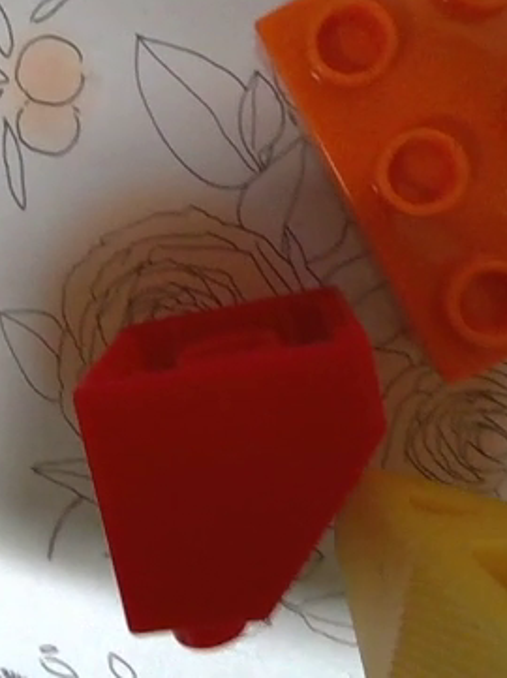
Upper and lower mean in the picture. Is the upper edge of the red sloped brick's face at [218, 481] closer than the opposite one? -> yes
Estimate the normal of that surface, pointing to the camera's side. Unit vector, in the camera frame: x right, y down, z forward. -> [0.01, 0.29, -0.96]
